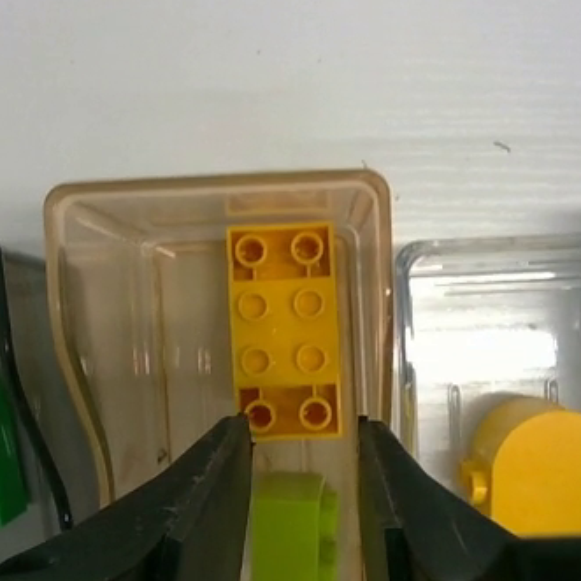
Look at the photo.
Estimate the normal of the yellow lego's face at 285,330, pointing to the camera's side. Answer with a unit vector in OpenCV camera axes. (-0.14, 0.02, -0.99)
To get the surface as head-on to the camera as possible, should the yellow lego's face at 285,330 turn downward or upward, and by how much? turn it up by 5°
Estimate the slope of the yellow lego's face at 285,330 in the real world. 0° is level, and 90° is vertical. 6°
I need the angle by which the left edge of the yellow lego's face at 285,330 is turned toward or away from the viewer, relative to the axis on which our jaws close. away by 4°
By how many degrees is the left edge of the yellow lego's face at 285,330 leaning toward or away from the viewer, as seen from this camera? away by 8°
